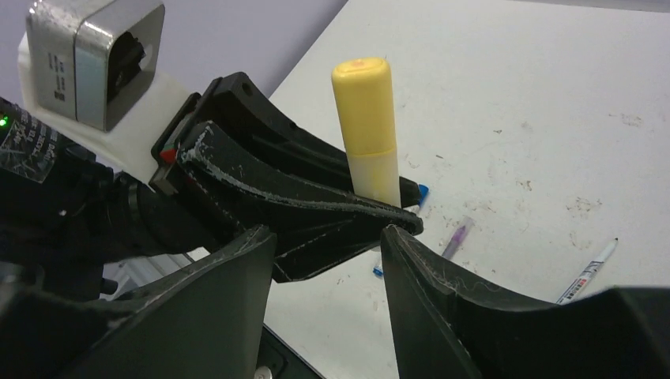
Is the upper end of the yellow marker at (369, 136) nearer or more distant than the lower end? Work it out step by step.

Ends: upper (361, 58); lower (376, 209)
Axis, lower to upper (right, down, forward): [-0.15, -0.71, -0.69]
Result: nearer

